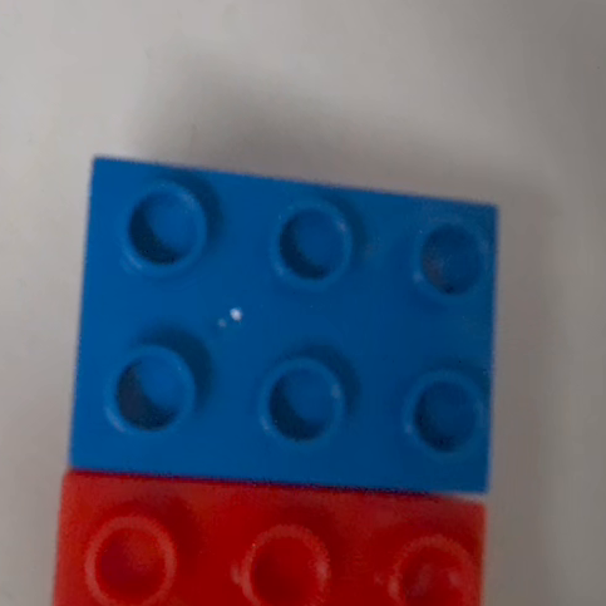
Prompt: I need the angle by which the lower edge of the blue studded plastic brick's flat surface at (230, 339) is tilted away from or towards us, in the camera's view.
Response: 6° towards us

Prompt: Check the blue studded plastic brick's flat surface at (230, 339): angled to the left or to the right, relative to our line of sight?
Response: to the right

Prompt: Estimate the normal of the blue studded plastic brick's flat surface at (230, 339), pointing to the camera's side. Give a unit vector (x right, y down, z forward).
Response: [0.25, -0.14, -0.96]

